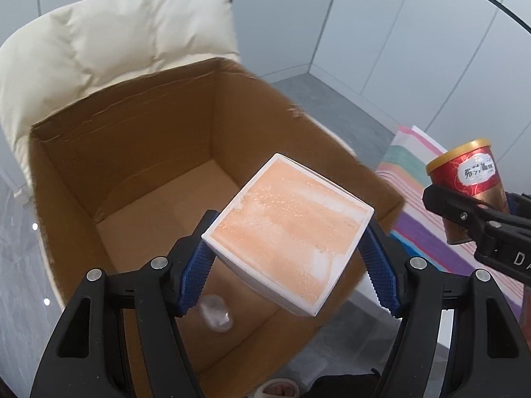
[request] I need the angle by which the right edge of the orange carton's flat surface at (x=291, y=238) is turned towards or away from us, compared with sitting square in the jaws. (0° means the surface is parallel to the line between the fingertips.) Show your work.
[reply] Normal (right, down, forward): [-0.01, -0.41, -0.91]
Line between the fingertips: [1.00, 0.01, -0.07]
Result: 3 degrees away.
